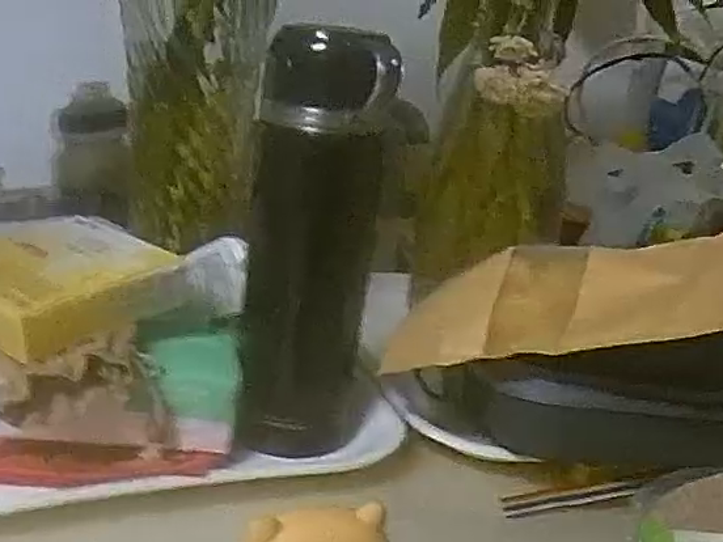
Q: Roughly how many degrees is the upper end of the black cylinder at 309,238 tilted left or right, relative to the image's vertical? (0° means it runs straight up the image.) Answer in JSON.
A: {"direction": "right", "degrees": 6}
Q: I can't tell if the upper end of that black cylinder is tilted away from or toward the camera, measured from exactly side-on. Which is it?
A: toward
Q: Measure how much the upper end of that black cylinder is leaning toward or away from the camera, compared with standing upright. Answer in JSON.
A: {"direction": "toward", "degrees": 2}
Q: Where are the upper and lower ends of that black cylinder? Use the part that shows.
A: 333,26 and 288,456
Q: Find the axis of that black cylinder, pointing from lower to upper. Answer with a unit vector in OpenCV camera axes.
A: x=0.12, y=-0.93, z=-0.34
